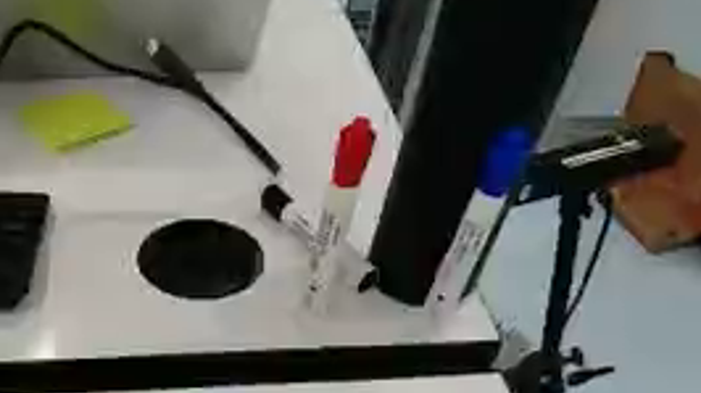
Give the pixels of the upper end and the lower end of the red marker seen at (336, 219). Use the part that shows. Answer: (360, 116) and (315, 309)
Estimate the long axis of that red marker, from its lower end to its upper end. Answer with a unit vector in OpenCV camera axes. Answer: x=0.17, y=-0.86, z=-0.49
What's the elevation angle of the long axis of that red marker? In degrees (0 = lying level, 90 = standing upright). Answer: 88°.
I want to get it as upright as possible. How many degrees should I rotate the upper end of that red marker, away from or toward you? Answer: 0°.
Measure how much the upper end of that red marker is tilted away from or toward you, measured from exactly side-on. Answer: Toward by 31°.
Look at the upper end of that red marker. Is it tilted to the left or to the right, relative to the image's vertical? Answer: Right.
